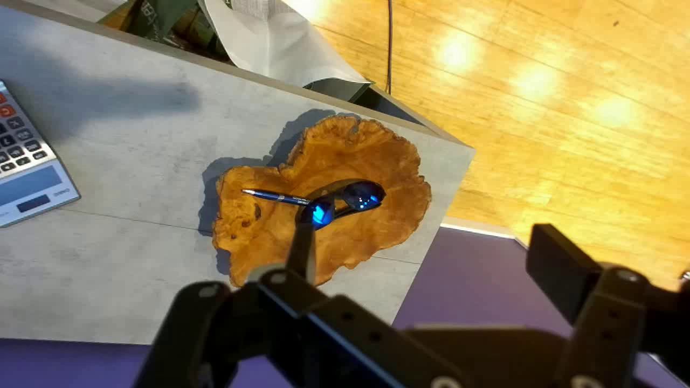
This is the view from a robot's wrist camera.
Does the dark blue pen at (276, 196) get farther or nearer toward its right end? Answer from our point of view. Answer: Farther.
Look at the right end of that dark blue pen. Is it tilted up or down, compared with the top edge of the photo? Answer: Down.
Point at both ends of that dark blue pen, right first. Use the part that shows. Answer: (309, 203) and (241, 190)
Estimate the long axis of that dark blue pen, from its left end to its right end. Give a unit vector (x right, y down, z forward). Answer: x=0.77, y=0.17, z=0.62
